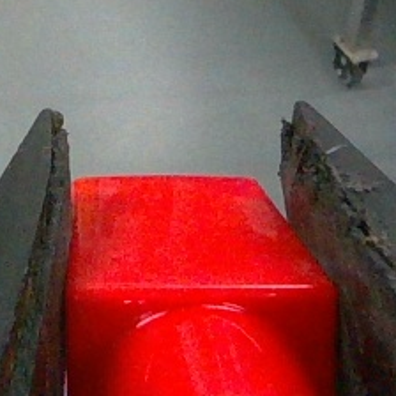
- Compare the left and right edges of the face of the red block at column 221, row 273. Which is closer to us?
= Left
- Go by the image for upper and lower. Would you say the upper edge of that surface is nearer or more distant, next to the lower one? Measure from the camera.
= More distant
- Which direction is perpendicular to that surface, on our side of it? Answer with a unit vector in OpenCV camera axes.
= x=0.11, y=-0.79, z=-0.60
